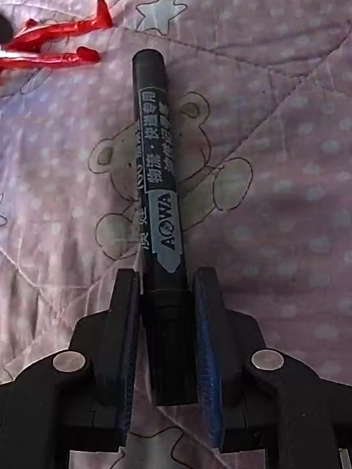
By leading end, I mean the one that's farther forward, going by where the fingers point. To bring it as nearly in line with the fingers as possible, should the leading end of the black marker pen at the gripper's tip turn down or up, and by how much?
turn it 45 degrees down
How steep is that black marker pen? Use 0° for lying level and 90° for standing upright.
1 degree
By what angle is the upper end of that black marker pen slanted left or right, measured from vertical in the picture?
4 degrees left
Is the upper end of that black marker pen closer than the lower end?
no
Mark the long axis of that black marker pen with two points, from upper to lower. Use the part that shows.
(147, 49) and (174, 405)
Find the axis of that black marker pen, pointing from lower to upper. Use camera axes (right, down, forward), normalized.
[-0.09, -0.93, 0.37]
